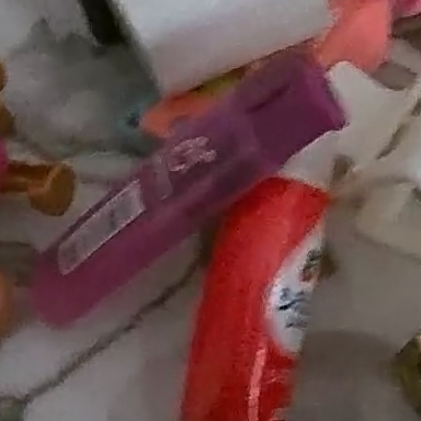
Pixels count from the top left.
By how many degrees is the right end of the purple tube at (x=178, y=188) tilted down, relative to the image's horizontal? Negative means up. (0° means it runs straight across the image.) -39
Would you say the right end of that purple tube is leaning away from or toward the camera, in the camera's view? toward the camera
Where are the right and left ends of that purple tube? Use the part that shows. (x=328, y=72) and (x=34, y=312)
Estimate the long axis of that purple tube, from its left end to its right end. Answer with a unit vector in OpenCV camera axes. [0.71, -0.55, -0.44]
